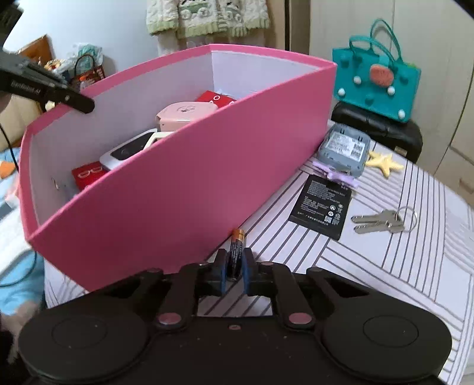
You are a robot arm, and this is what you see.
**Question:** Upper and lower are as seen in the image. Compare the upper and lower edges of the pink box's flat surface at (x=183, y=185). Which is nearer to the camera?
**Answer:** the upper edge

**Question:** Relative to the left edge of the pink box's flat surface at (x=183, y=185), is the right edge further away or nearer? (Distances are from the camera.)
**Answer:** further away

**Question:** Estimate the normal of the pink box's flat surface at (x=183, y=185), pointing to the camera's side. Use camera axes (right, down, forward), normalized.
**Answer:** [0.74, 0.45, -0.49]

